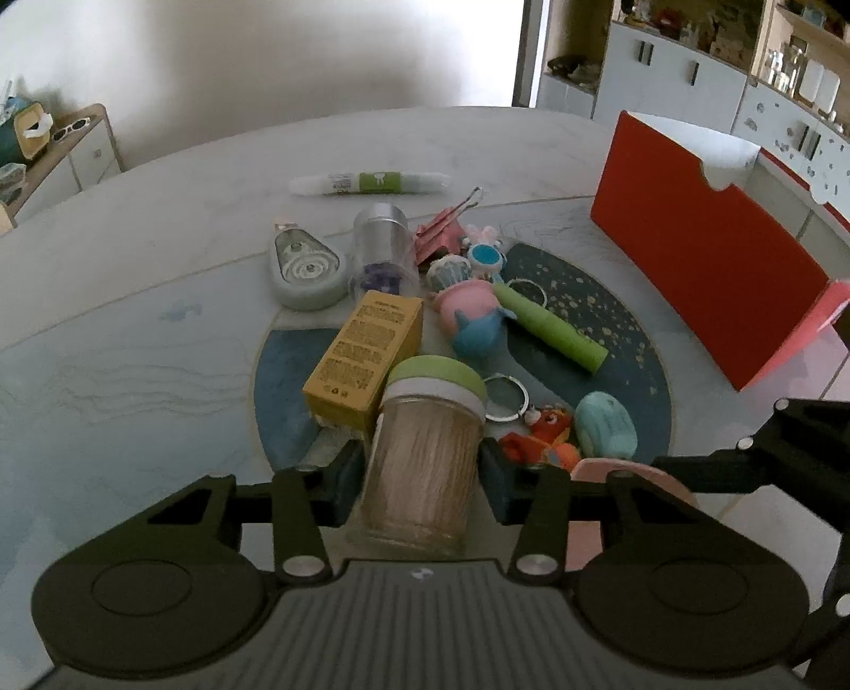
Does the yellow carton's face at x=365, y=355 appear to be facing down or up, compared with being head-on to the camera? up
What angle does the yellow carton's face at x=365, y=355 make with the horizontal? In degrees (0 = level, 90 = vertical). 3°
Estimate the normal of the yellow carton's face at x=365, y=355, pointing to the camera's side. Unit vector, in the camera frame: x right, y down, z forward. [0.01, -0.64, -0.77]
